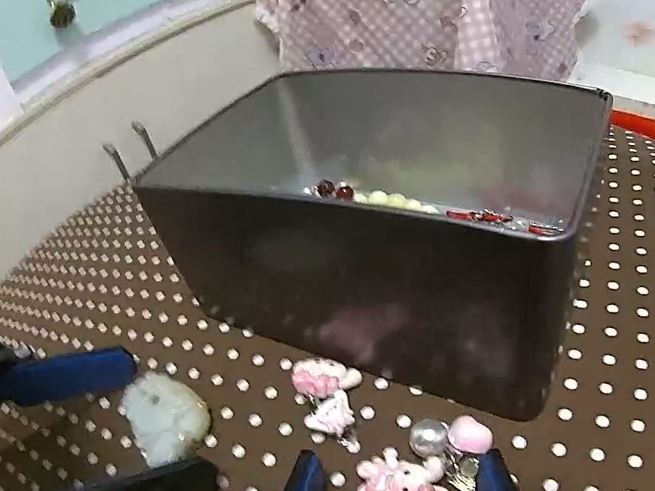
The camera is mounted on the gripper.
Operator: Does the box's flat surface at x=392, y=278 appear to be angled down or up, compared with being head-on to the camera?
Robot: Down.
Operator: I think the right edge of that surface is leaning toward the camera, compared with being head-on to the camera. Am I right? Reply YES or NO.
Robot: YES
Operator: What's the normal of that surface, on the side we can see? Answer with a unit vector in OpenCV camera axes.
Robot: (-0.51, 0.61, -0.60)
